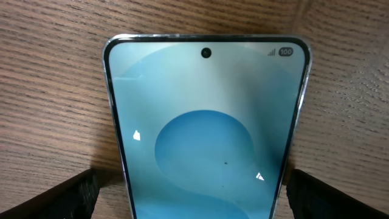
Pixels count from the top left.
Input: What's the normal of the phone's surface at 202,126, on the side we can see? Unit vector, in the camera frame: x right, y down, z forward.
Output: [0.00, 0.42, -0.91]
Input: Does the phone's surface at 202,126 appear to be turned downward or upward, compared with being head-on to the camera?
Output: downward
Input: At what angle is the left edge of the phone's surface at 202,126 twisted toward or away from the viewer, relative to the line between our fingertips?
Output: 0 deg
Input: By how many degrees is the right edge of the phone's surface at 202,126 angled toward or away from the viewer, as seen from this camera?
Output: away from the viewer by 2 deg
